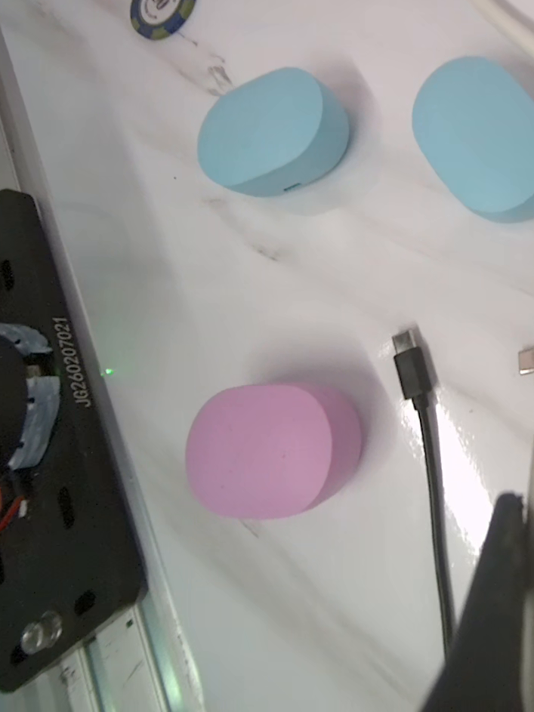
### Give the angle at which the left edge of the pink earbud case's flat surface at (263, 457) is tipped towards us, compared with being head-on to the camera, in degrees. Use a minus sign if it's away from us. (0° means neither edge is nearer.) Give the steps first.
Normal (right, down, forward): x=-0.61, y=-0.04, z=-0.79
Result: -37

